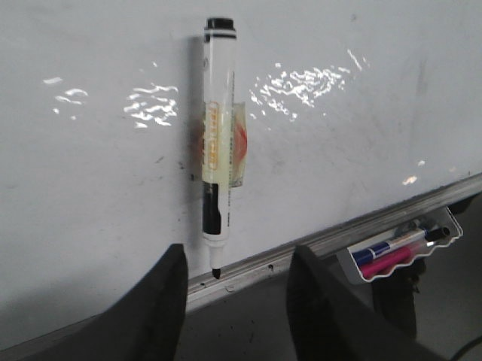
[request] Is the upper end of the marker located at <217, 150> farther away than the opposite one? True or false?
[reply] False.
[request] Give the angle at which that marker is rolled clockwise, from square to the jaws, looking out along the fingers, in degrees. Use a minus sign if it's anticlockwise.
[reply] 0
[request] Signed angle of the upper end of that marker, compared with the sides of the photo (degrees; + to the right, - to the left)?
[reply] 1
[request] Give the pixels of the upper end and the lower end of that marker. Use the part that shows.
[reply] <220, 17> and <214, 278>
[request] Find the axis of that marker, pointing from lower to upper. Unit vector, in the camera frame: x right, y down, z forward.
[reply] x=0.04, y=-0.96, z=-0.28
